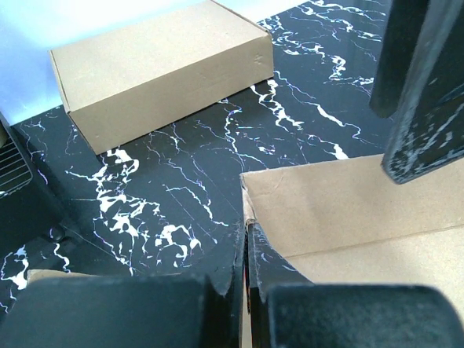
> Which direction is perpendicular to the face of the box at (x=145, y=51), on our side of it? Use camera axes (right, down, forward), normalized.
x=-0.16, y=-0.66, z=-0.73
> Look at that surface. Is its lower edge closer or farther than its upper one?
closer
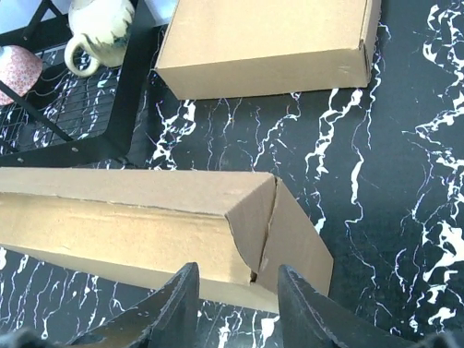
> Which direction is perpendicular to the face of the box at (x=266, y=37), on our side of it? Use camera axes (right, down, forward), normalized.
x=-0.40, y=-0.43, z=-0.81
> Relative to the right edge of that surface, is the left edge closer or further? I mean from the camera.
further
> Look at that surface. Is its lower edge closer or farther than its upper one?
closer
